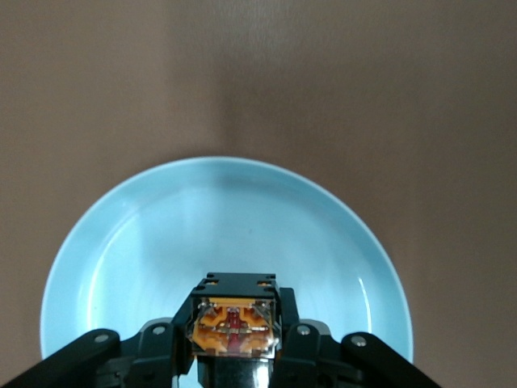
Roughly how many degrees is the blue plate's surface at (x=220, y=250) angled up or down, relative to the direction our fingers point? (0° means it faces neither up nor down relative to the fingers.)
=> 0 degrees
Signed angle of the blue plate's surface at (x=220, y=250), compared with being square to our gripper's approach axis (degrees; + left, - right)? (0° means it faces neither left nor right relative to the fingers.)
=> 5
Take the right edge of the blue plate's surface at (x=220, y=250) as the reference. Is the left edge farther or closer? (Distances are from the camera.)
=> farther
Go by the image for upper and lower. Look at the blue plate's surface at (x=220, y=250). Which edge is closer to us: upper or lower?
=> upper
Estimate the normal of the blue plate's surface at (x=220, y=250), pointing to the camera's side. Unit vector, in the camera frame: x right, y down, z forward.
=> (-0.09, 0.08, -0.99)
